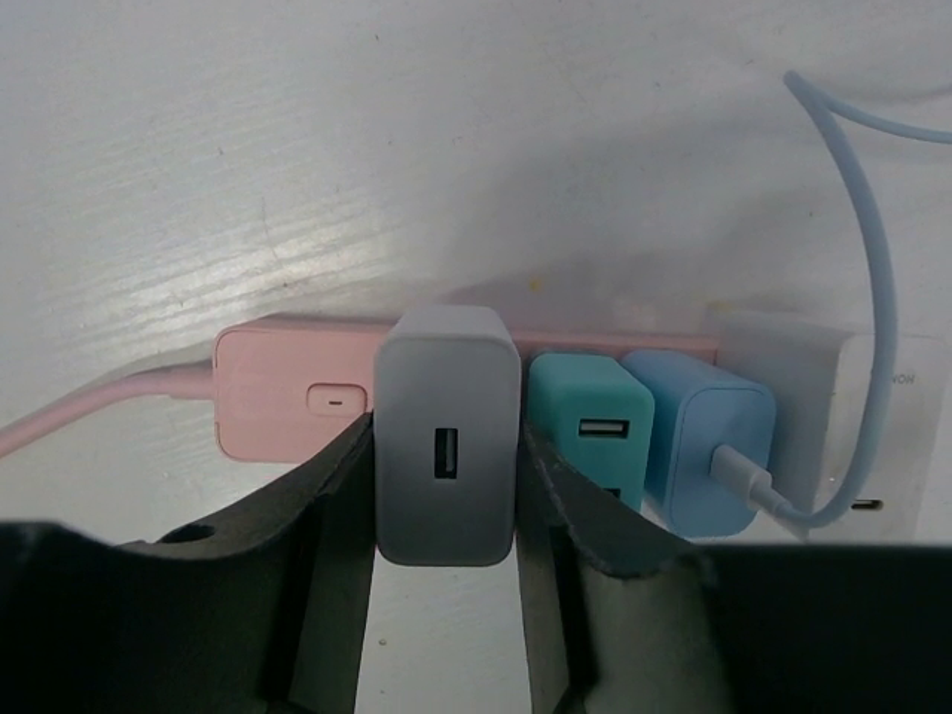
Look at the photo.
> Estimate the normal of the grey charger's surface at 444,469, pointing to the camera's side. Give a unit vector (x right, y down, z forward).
x=0.04, y=0.22, z=-0.97
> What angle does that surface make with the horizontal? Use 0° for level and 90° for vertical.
3 deg
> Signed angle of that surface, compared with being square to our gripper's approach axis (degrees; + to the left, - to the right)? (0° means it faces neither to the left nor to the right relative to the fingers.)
-3
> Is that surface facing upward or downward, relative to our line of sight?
down
